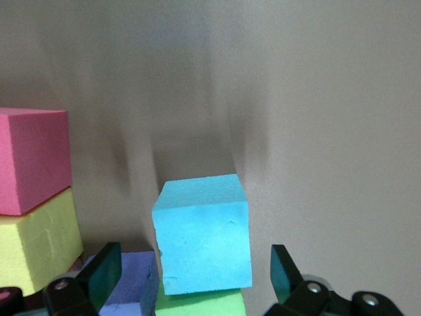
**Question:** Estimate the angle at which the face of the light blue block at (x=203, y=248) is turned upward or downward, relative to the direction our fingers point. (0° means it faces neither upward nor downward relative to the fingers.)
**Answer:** Down by 8°

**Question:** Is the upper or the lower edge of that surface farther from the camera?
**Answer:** Lower

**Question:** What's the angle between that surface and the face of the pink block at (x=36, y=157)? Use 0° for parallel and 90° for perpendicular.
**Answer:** 88°

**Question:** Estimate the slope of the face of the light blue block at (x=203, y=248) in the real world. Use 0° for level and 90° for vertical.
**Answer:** 1°

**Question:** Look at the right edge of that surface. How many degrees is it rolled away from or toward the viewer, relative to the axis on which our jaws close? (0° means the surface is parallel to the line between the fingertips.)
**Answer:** Away by 2°

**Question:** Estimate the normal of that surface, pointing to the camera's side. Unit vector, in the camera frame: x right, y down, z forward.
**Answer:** x=0.03, y=0.21, z=-0.98

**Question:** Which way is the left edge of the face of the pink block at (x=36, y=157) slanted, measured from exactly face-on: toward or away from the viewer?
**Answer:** Toward

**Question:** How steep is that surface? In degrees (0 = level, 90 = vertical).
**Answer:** 88°

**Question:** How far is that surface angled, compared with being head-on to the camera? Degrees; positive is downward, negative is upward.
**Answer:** 6

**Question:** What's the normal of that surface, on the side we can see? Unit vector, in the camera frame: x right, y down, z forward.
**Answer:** x=1.00, y=0.06, z=0.01

